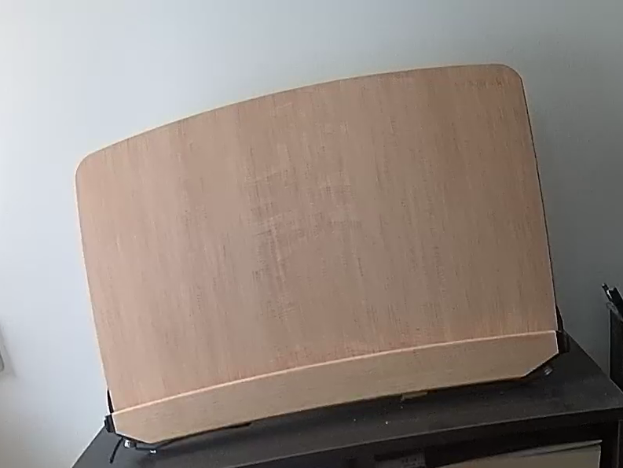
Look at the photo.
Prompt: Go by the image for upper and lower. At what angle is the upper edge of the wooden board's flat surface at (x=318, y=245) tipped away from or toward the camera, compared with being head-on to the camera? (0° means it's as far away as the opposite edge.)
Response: Away by 6 degrees

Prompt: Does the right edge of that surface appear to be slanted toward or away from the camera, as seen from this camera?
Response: Toward

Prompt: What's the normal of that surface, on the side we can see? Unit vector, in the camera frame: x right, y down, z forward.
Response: x=-0.15, y=-0.13, z=-0.98

